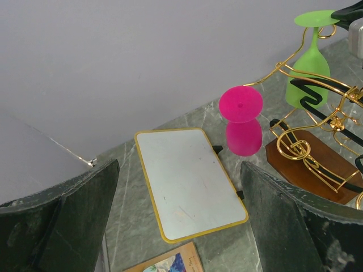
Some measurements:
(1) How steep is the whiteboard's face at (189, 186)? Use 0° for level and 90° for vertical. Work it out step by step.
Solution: Normal (right, down, forward): x=0.26, y=-0.68, z=-0.68
Up: x=-0.28, y=-0.52, z=-0.81
Result: 34°
